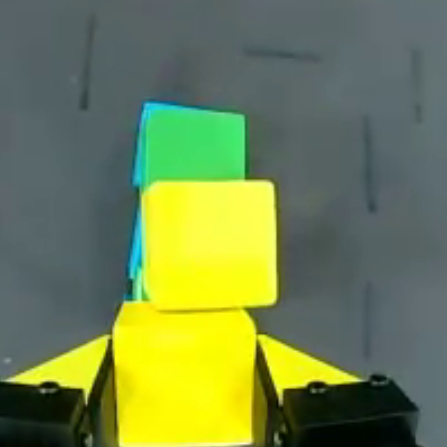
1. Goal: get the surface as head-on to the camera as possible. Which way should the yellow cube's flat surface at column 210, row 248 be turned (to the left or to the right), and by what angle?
Turn it left by 9°.
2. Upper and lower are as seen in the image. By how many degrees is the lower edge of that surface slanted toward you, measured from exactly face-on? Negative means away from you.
-3
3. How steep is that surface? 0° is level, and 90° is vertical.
2°.
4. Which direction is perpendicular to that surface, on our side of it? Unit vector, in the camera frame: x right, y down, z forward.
[0.19, 0.00, -0.98]
